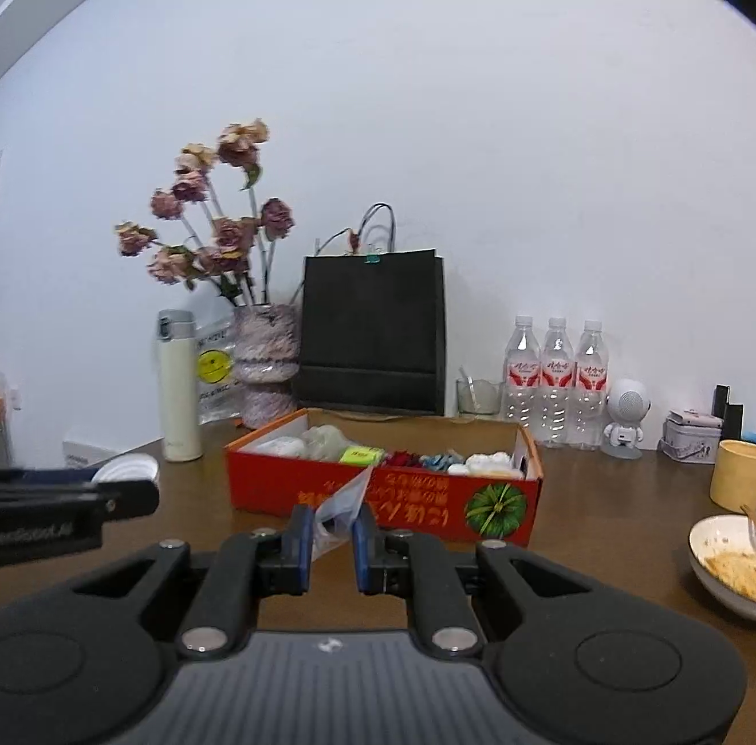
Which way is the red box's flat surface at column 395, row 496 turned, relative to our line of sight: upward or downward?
Down
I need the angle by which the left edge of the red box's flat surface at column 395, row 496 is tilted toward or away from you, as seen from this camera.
13 degrees away
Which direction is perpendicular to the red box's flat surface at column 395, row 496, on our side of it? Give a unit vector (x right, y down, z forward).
x=-0.24, y=0.14, z=-0.96
